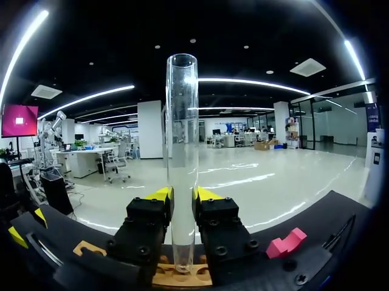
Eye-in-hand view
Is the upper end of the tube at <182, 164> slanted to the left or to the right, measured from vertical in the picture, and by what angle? To the left by 1°
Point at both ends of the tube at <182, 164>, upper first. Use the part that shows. <182, 54> and <184, 272>
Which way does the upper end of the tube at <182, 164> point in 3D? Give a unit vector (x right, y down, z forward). [0.00, -1.00, -0.06]
